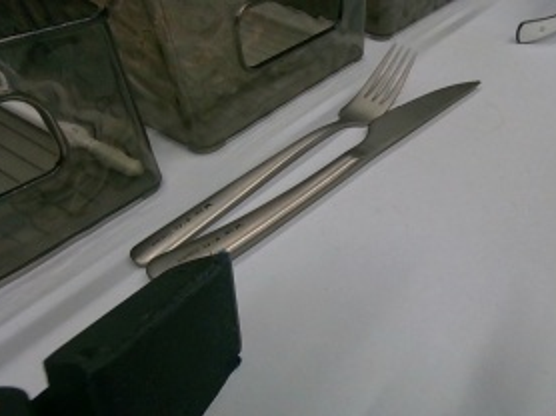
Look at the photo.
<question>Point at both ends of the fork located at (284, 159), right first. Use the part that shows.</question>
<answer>(422, 67) and (134, 260)</answer>
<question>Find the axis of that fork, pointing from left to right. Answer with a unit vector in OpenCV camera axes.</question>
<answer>(0.70, -0.55, 0.46)</answer>
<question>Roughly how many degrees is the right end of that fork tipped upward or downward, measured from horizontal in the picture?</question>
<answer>up by 34°</answer>
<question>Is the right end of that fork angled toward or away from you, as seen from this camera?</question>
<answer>away</answer>
